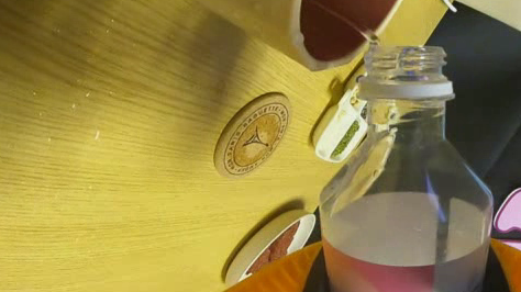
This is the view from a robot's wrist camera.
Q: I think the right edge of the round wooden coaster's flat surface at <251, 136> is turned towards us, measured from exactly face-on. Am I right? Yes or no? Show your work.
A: Normal (right, down, forward): (0.72, 0.47, -0.50)
Result: no
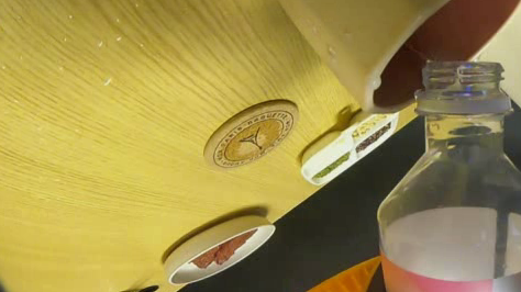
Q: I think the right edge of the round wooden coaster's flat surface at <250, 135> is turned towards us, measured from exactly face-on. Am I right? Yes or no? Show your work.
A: Normal (right, down, forward): (0.54, 0.69, -0.48)
Result: no
